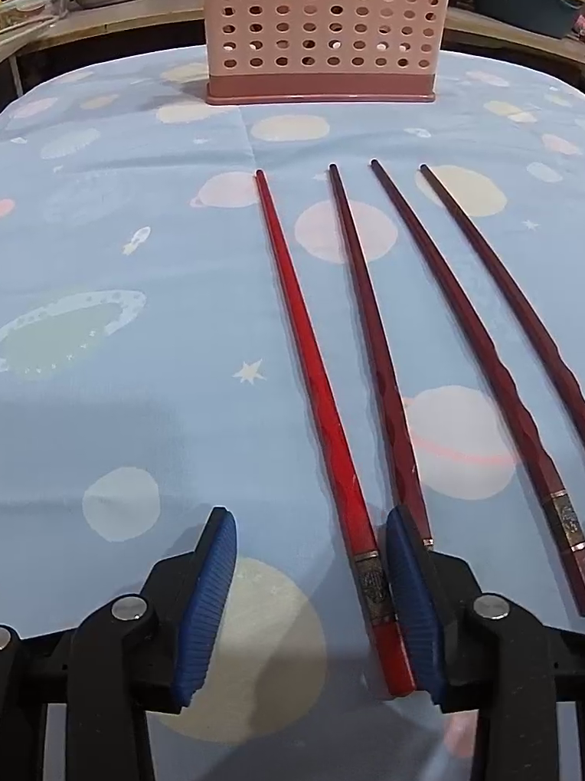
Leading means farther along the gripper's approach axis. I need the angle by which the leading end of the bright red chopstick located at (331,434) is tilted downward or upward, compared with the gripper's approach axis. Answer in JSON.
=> {"direction": "up", "degrees": 40}
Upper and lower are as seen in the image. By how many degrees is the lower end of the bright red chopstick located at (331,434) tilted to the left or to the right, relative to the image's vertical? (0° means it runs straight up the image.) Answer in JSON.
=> {"direction": "right", "degrees": 15}
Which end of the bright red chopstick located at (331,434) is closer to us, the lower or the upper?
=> Lower.
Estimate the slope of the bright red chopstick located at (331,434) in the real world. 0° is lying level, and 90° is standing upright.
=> 0°.
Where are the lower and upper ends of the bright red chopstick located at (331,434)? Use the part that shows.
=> (401,697) and (258,170)
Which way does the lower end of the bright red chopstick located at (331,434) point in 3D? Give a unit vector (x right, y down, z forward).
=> [0.19, 0.81, -0.56]
